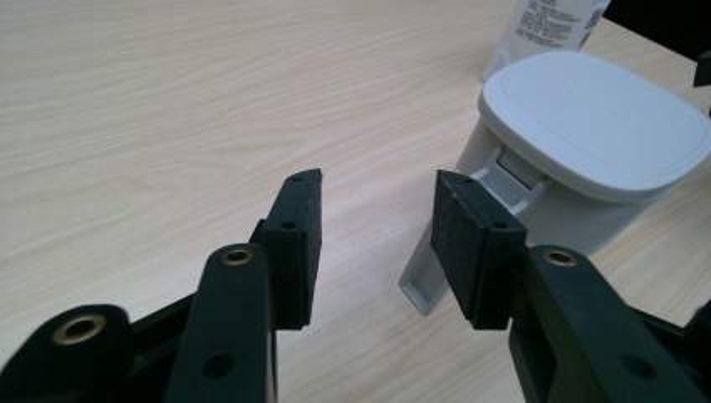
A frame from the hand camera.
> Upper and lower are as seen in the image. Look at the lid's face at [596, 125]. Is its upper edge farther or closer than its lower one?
Farther.
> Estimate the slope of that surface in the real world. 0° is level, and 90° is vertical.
1°.
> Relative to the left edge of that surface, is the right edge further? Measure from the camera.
Yes.
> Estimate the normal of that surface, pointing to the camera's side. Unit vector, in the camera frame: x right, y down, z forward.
[0.10, -0.63, -0.77]
